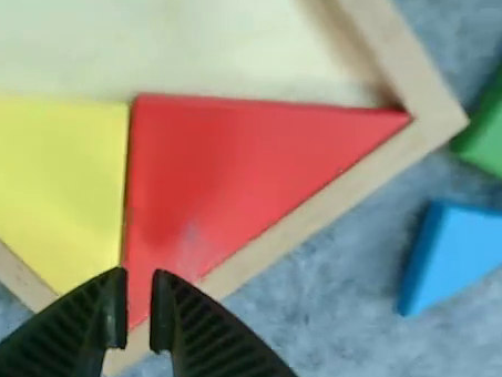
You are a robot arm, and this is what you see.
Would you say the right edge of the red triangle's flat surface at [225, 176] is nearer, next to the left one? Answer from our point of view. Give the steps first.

Normal (right, down, forward): x=0.18, y=0.32, z=-0.93
Result: no

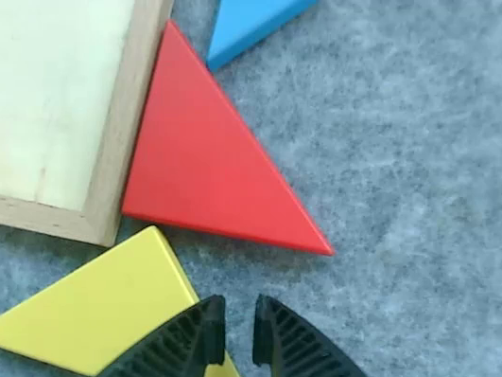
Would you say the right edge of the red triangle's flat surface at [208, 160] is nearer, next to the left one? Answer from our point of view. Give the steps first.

Normal (right, down, forward): x=-0.12, y=-0.24, z=-0.96
Result: yes

